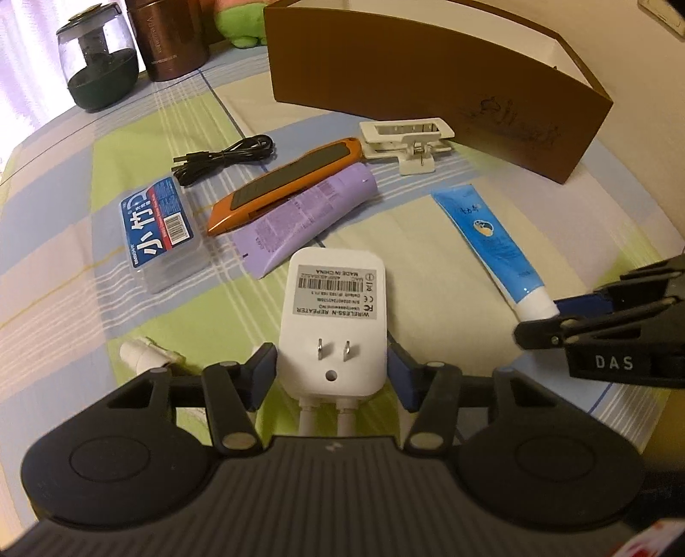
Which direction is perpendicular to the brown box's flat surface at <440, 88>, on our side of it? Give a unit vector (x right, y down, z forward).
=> [-0.33, 0.84, -0.43]
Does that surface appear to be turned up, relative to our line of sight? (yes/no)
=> No.
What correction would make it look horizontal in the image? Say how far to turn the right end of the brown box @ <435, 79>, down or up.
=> Turn it 17 deg up.
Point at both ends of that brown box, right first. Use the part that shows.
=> <597, 150> and <259, 50>
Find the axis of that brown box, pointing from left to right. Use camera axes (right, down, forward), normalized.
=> [0.94, 0.32, -0.12]
